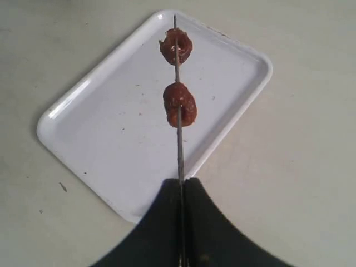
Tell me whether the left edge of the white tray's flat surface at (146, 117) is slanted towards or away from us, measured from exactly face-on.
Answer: Away.
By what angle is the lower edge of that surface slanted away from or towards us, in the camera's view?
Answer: 28° towards.
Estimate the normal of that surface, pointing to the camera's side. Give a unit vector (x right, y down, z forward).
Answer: [-0.09, -0.41, -0.91]
